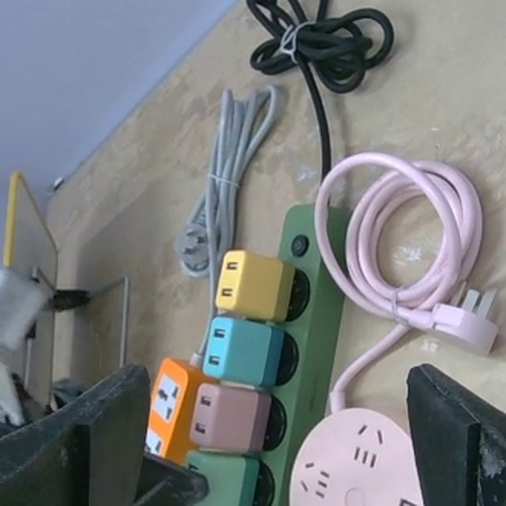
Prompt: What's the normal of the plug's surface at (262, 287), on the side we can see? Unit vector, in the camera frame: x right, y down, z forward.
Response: (0.55, -0.03, -0.83)

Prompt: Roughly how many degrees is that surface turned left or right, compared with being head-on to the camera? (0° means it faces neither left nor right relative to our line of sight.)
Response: right by 34 degrees

